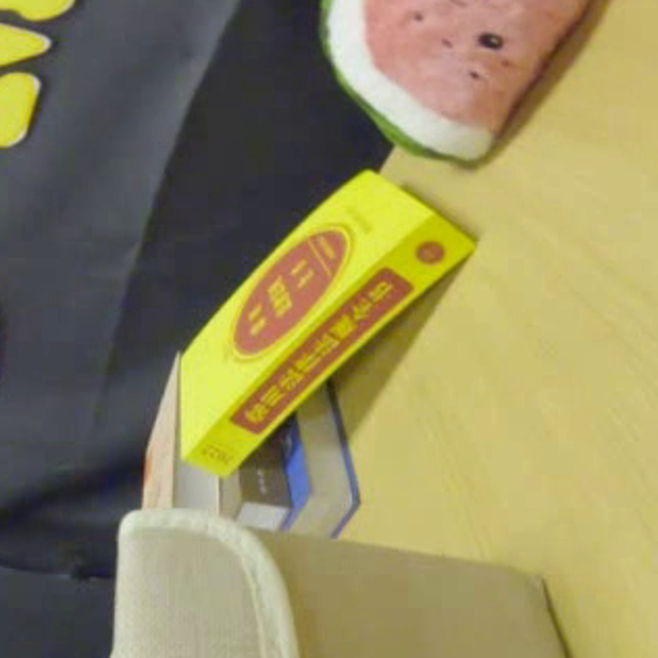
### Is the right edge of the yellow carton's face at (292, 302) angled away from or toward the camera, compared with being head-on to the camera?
toward the camera

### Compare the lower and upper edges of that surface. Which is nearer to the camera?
the lower edge

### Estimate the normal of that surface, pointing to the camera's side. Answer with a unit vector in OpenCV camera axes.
[-0.73, -0.52, -0.44]

